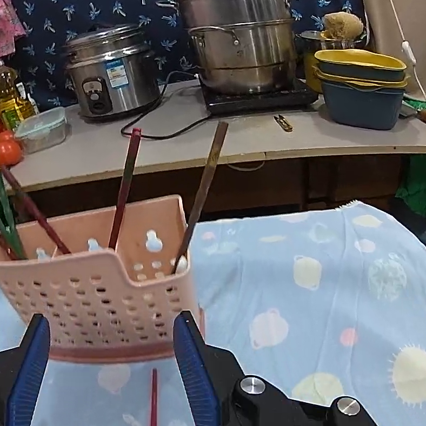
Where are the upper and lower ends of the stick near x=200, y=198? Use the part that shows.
x=224, y=121 and x=174, y=274
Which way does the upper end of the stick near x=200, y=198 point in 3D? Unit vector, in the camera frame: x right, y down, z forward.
x=0.33, y=-0.92, z=-0.20
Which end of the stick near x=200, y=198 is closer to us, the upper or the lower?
the upper end
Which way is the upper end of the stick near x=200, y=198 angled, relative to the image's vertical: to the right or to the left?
to the right
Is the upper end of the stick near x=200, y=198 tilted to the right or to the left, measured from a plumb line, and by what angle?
30 deg to the right
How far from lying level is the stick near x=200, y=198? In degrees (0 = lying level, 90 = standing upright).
55 deg
